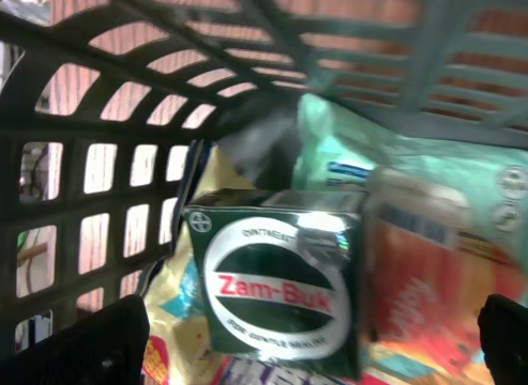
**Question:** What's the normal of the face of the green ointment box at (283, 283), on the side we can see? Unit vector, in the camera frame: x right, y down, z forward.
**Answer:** [-0.43, 0.24, -0.87]

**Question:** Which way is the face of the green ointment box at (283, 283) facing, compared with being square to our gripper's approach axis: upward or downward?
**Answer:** Up.

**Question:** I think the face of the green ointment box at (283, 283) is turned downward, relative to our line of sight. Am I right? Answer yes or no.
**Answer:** Yes.

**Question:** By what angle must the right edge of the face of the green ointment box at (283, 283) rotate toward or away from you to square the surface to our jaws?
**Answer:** Turn it away from me by 18°.

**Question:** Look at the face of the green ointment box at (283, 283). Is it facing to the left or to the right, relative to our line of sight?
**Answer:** Left.

